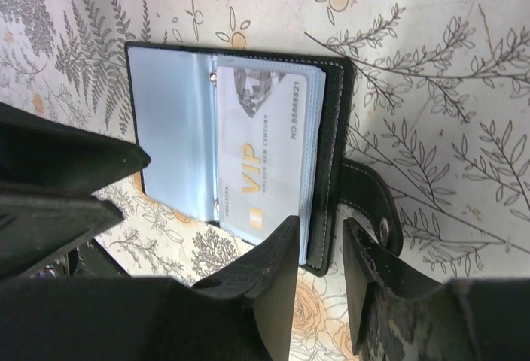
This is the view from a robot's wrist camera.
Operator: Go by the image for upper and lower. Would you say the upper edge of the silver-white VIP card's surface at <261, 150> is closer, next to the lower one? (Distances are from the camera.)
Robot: yes
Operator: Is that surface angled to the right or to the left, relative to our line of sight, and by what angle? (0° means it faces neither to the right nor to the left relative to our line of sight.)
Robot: left by 43°
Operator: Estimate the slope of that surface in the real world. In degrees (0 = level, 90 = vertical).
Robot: 1°
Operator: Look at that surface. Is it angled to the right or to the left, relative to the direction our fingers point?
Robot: left
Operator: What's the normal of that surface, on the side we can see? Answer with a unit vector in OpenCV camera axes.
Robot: [-0.66, 0.24, -0.71]
